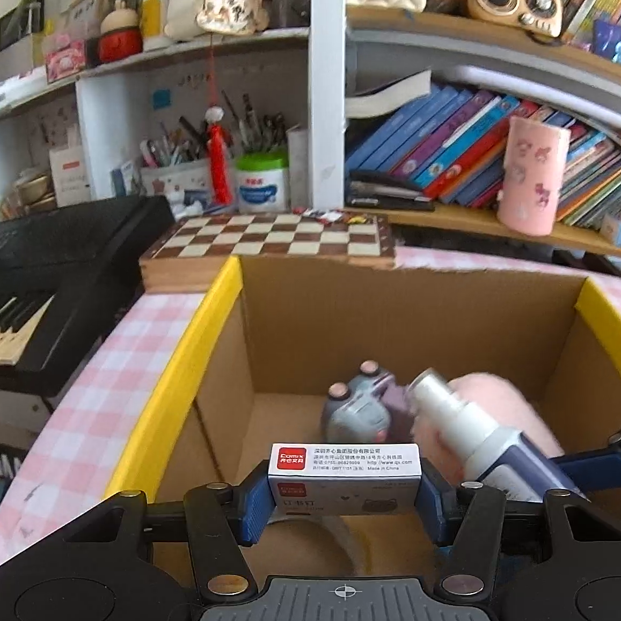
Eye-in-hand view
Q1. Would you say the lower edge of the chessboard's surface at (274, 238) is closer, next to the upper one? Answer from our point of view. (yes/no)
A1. yes

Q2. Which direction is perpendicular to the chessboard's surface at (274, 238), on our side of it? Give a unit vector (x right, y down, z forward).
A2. (-0.03, -0.84, -0.55)

